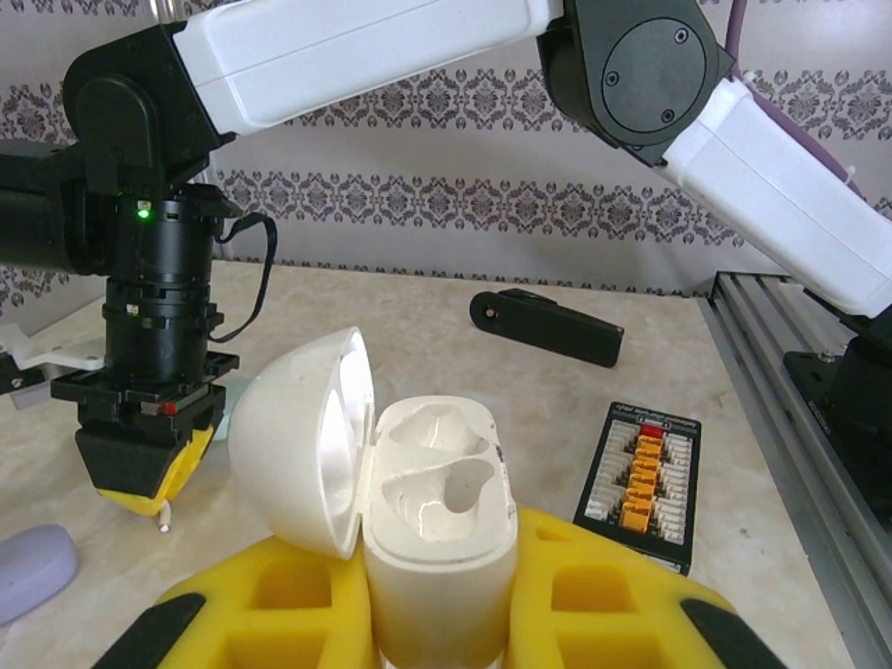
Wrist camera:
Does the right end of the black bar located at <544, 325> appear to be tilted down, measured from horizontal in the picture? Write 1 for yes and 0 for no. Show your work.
Ends: right <620, 350>; left <470, 301>
Result: 1
